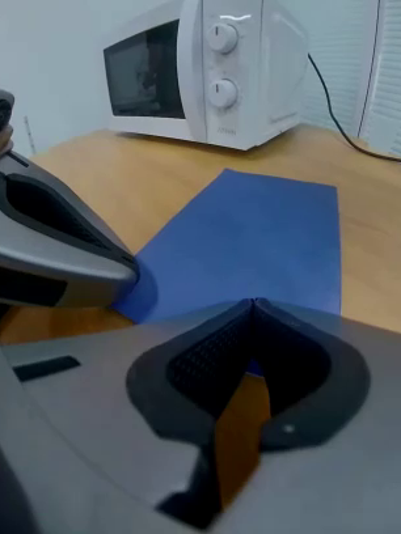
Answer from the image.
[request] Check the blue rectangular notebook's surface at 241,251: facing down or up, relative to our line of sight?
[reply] Up.
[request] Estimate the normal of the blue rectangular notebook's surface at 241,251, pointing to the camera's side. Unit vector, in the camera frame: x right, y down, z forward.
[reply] (-0.15, -0.62, -0.77)
